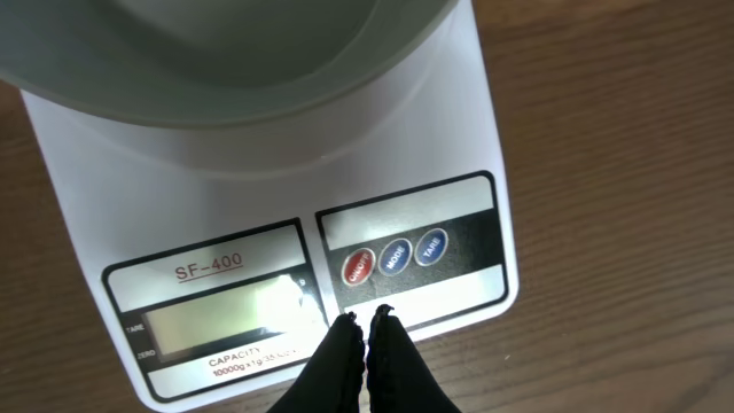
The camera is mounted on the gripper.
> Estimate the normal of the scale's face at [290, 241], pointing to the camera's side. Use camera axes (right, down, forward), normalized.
(0.16, 0.18, -0.97)
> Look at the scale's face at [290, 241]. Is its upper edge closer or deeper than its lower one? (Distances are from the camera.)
closer
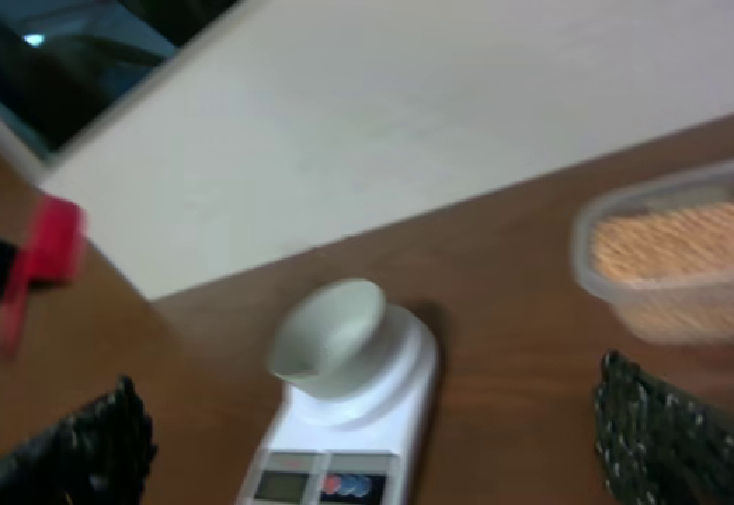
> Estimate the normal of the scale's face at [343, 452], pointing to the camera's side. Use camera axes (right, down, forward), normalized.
(-0.54, -0.69, -0.49)
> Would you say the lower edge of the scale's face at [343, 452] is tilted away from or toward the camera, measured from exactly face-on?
toward
